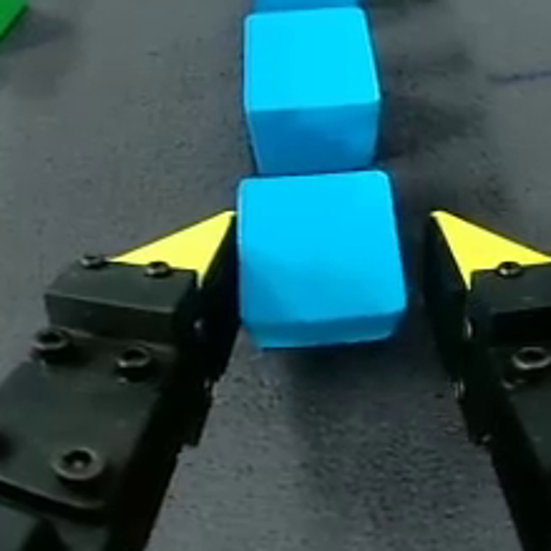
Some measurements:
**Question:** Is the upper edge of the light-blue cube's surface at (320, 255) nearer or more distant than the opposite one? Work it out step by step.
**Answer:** Normal (right, down, forward): (-0.12, -0.27, -0.95)
Result: More distant.

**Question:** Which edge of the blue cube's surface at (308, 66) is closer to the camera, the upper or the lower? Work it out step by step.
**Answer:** Normal (right, down, forward): (-0.11, -0.28, -0.95)
Result: The lower edge.

